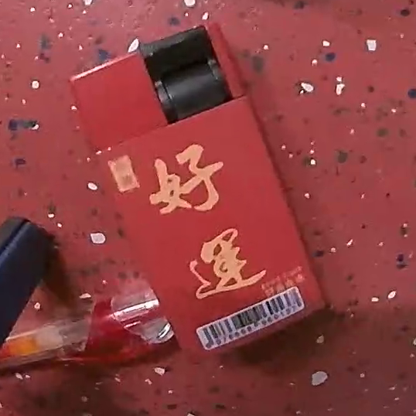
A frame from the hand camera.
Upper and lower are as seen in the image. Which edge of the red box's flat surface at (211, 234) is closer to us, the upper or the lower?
The upper edge
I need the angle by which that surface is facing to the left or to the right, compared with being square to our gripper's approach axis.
To the right by 5°
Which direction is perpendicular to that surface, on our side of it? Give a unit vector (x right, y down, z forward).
[0.02, 0.21, -0.98]
